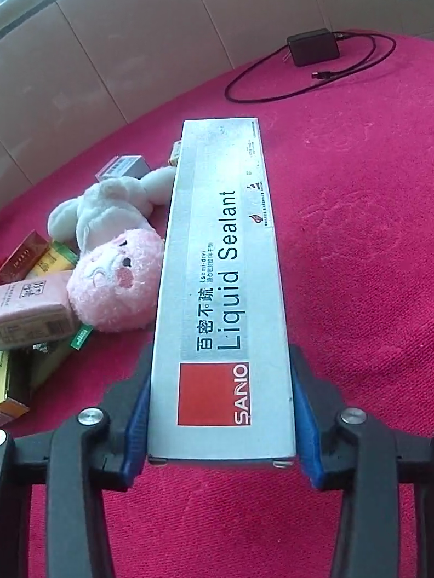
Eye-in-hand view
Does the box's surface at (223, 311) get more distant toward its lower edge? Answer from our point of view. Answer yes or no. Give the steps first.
Normal (right, down, forward): x=-0.06, y=-0.53, z=-0.85
Result: no

